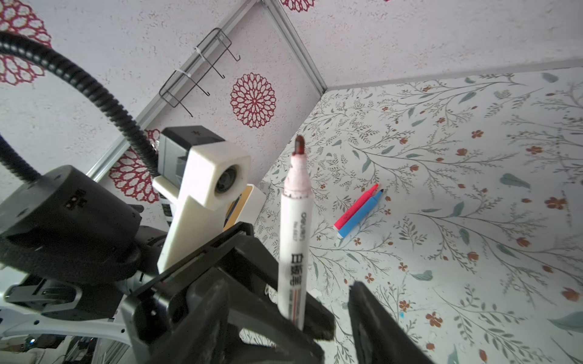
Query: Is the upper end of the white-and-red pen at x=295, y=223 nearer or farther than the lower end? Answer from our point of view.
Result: Nearer
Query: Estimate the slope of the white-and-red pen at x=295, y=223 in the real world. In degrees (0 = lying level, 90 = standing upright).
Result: 42 degrees
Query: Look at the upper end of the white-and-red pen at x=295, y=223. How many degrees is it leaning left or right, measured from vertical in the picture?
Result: 4 degrees right
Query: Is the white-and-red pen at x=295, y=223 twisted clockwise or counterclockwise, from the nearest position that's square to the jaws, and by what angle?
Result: 3 degrees clockwise
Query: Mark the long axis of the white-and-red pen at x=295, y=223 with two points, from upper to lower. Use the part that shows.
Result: x=301, y=135 and x=289, y=328
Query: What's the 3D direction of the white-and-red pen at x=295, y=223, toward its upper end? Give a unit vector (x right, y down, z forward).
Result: [0.05, -0.95, -0.31]
